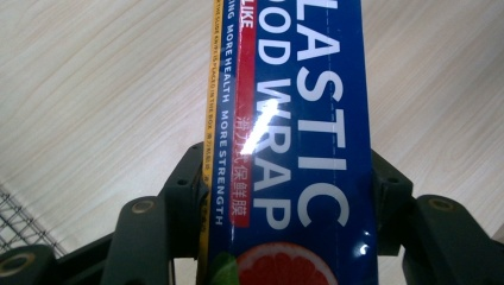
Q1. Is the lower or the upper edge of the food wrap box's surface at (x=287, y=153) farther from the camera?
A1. upper

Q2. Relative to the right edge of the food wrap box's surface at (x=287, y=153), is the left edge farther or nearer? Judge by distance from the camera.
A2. nearer

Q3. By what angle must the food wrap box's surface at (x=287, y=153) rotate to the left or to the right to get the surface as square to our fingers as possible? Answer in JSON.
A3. {"turn": "left", "degrees": 6}

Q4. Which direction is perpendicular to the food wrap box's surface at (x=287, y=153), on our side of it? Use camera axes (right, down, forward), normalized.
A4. x=0.09, y=-0.25, z=-0.96

